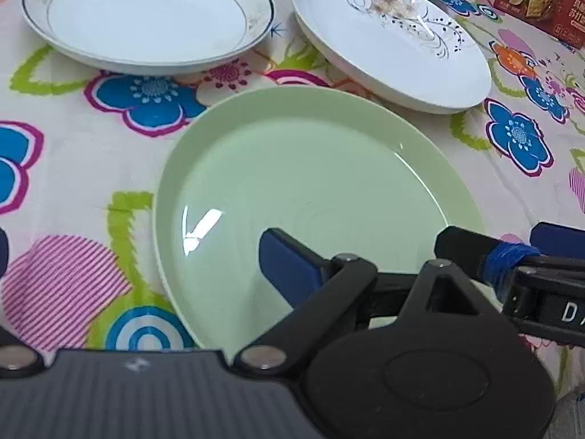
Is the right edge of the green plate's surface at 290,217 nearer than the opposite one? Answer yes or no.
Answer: no
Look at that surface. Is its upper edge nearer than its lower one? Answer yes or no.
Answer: no
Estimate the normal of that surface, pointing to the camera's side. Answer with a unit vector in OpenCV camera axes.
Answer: [0.33, -0.51, -0.79]
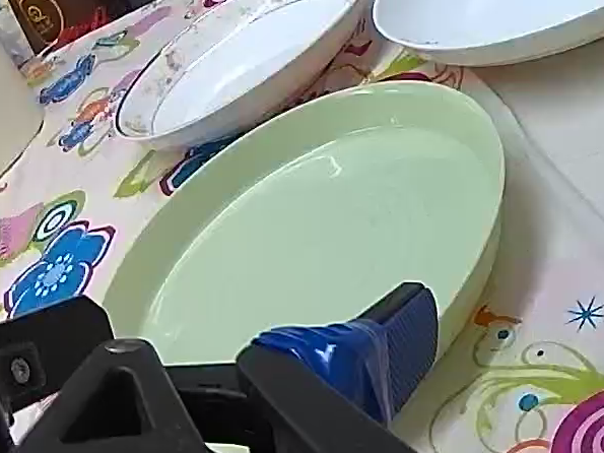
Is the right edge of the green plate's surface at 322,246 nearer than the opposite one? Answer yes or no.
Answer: yes
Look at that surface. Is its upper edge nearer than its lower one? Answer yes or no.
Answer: no
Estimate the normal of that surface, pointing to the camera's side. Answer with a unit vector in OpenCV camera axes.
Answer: [-0.51, -0.68, -0.52]
